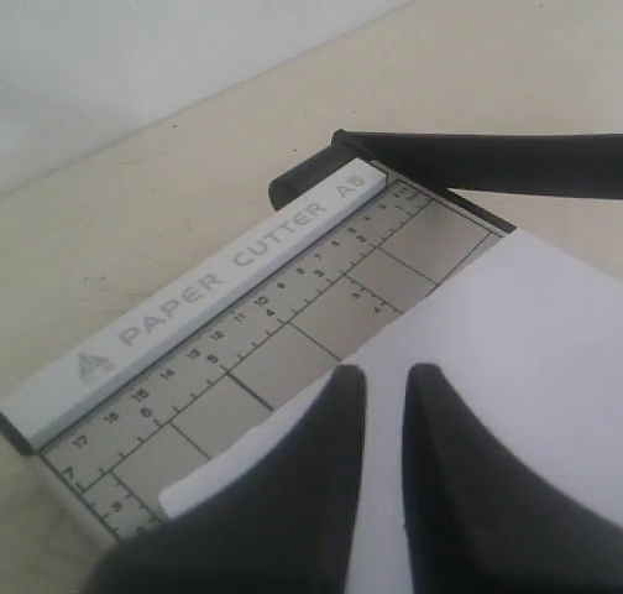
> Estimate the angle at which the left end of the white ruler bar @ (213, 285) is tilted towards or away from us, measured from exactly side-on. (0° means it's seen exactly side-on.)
towards us by 24°
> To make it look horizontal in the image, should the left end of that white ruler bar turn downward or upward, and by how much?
turn it upward by 36°
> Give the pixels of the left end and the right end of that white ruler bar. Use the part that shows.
(14, 428) and (379, 166)
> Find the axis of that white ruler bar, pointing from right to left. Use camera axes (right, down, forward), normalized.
(-0.68, 0.57, -0.46)
